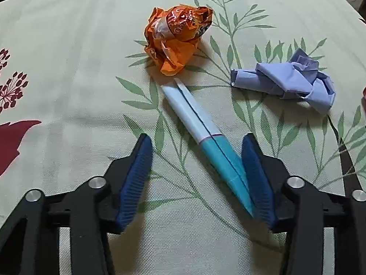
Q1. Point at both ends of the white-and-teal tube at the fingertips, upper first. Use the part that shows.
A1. x=170, y=80 and x=258, y=211

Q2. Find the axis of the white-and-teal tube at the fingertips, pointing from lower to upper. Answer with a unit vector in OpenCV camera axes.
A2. x=-0.48, y=-0.80, z=0.37

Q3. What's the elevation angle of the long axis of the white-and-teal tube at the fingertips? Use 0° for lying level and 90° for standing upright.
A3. 1°

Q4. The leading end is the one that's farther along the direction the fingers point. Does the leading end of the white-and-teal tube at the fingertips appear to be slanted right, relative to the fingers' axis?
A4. No

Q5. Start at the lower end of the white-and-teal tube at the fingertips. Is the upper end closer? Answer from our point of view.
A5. No

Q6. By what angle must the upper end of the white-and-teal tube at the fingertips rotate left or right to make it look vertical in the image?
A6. Turn it right by 34°

